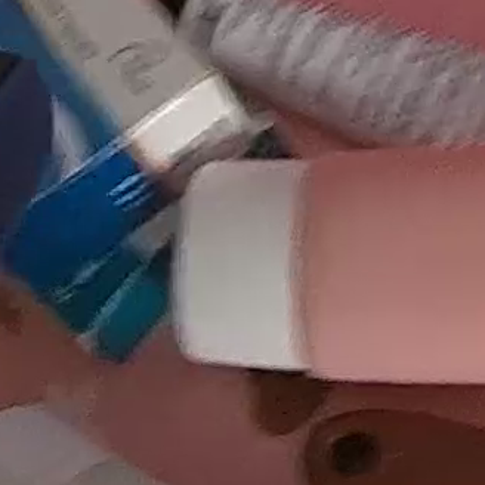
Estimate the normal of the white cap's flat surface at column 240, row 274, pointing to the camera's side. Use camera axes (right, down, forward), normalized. x=-0.32, y=-0.31, z=-0.90
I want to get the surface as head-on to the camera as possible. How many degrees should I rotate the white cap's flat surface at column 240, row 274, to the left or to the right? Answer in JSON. {"turn": "right", "degrees": 20}
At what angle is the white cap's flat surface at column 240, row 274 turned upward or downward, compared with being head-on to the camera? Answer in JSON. {"direction": "up", "degrees": 17}
